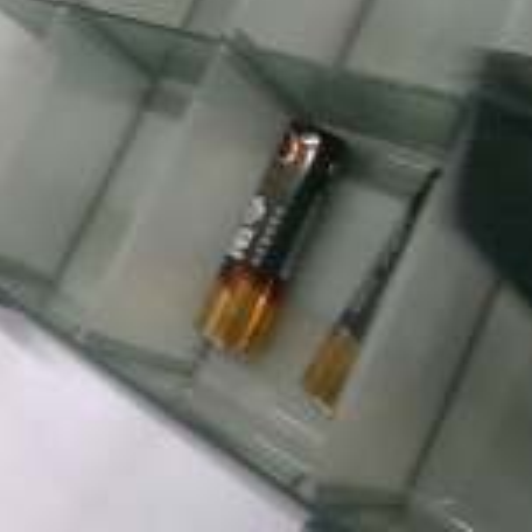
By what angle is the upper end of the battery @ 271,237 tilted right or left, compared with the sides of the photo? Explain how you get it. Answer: Ends: upper 320,128; lower 221,347
Result: 24 deg right
